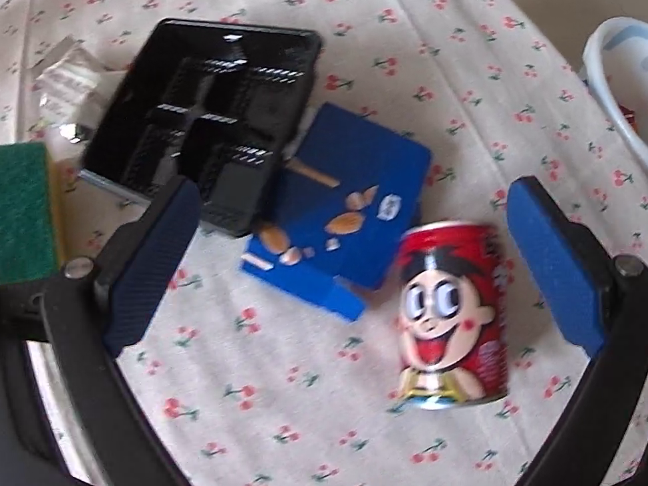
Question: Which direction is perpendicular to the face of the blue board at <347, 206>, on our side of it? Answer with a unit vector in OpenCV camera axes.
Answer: x=0.09, y=-0.16, z=-0.98

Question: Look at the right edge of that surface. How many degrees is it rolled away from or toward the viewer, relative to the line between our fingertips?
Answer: away by 8°

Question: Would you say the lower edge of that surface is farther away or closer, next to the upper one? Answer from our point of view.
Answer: closer

